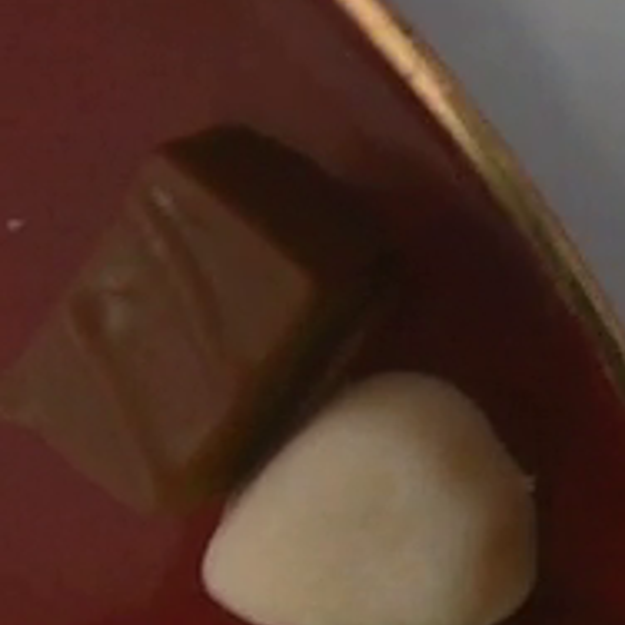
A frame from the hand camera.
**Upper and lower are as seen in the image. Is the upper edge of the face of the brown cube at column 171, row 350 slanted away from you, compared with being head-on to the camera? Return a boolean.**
False

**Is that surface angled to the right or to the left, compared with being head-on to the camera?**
To the left

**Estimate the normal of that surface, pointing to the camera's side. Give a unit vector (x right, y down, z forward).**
(-0.46, 0.12, -0.88)

